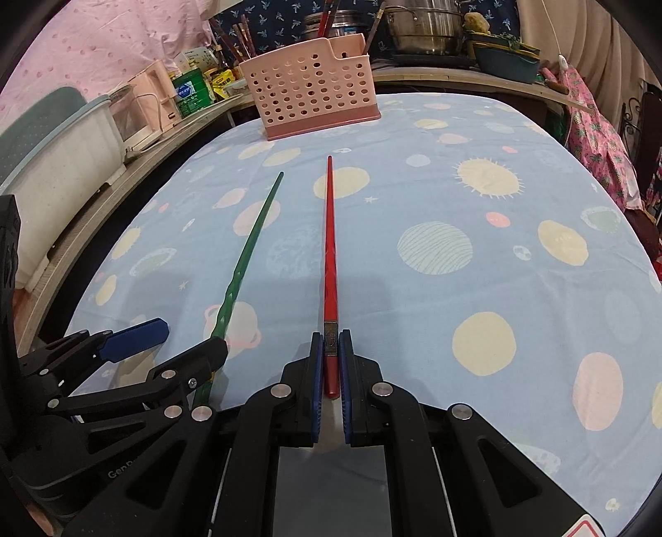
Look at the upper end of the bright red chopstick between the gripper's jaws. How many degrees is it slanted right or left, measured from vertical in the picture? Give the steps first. Ends: upper (x=329, y=155); lower (x=331, y=398)
Result: 0 deg
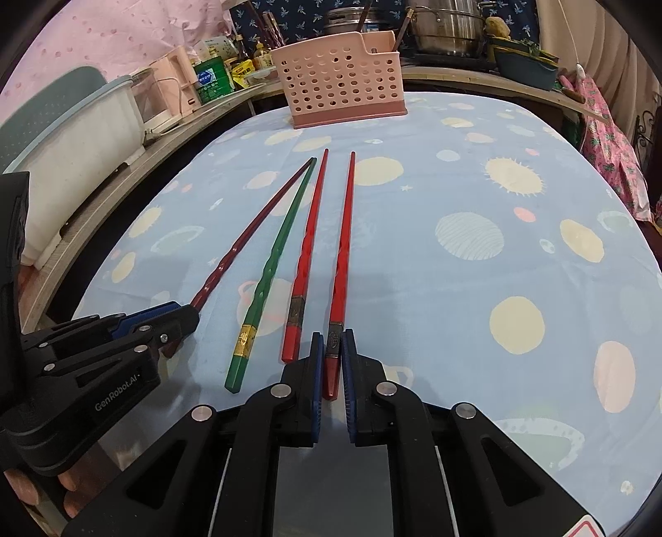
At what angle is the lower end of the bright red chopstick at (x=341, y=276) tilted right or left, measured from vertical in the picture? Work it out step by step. Ends: lower (x=327, y=400); upper (x=353, y=152)
Result: left by 6 deg
